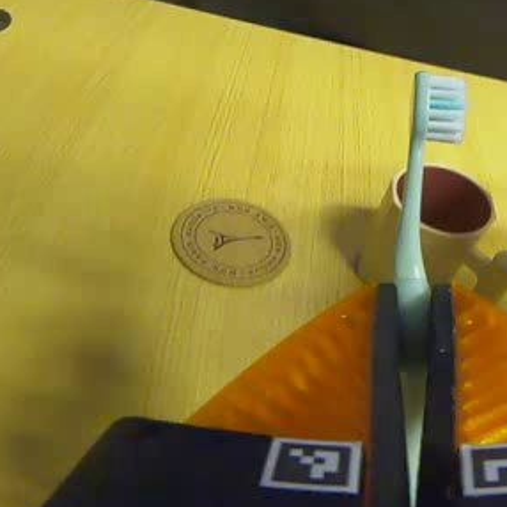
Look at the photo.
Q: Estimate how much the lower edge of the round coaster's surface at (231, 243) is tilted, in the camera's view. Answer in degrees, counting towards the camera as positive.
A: 35
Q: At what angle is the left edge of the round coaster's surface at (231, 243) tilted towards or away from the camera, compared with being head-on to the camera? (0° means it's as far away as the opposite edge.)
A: 5 degrees towards
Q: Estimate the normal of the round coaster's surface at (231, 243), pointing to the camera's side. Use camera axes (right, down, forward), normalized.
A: [0.10, -0.56, -0.82]
